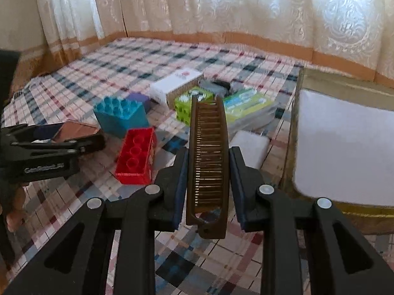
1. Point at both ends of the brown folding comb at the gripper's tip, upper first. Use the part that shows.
<208, 96> and <208, 238>
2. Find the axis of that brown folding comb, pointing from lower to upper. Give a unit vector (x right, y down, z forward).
x=0.03, y=-0.91, z=0.41
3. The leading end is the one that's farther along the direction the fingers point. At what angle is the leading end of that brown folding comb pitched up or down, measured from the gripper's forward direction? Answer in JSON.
{"direction": "up", "degrees": 38}
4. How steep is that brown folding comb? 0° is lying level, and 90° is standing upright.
16°
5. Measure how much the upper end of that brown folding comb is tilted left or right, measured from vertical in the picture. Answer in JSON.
{"direction": "none", "degrees": 0}
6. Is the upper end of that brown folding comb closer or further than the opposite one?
further
